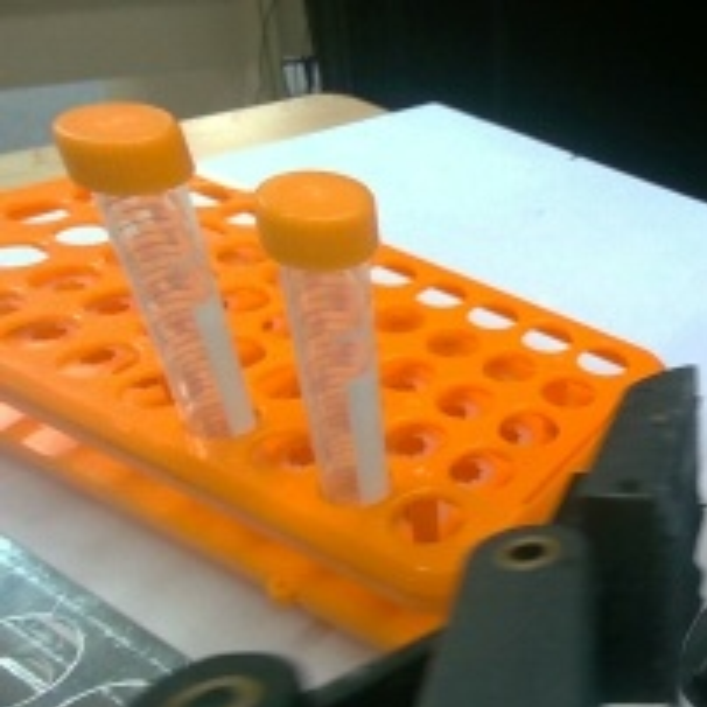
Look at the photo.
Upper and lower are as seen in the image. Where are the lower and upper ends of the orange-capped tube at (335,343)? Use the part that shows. (358,504) and (312,172)
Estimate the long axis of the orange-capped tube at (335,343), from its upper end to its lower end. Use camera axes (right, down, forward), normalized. [0.07, 0.76, 0.65]
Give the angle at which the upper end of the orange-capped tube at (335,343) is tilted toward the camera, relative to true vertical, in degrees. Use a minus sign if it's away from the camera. 7
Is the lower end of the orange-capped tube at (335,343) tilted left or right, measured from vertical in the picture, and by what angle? 8° right
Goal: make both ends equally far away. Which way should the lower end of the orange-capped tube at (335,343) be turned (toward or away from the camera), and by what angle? Turn it 42° toward the camera
